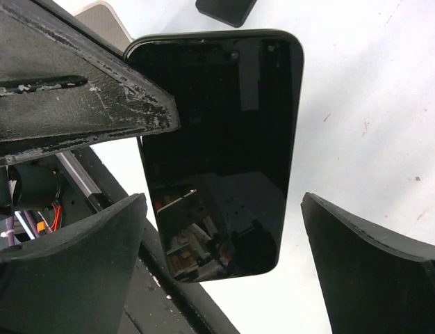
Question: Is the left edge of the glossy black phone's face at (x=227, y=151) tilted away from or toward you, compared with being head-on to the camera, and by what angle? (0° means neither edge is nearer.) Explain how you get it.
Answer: Normal (right, down, forward): (0.08, 0.48, -0.87)
Result: 7 deg toward.

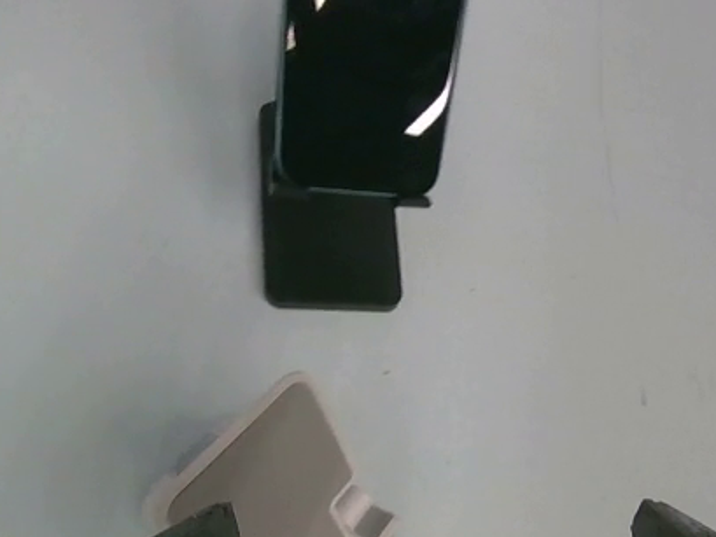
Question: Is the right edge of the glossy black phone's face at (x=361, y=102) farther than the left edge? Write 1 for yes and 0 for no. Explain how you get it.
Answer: Normal (right, down, forward): (0.15, 0.37, -0.92)
Result: 1

